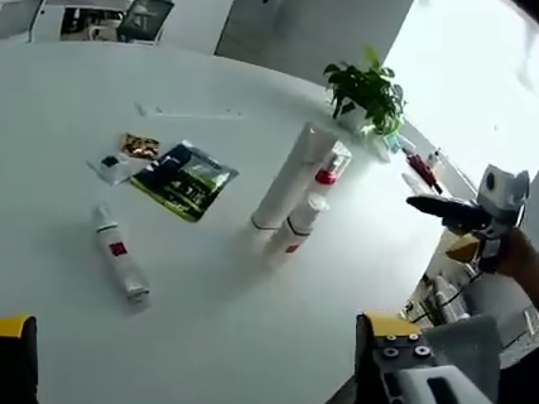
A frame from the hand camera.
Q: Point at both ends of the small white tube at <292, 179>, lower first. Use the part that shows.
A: <260, 229> and <323, 127>
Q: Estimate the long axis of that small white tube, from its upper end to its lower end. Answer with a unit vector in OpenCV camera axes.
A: (-0.44, 0.70, 0.56)
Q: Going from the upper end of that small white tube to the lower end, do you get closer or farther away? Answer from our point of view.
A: Farther away
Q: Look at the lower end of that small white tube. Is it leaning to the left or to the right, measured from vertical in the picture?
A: To the left
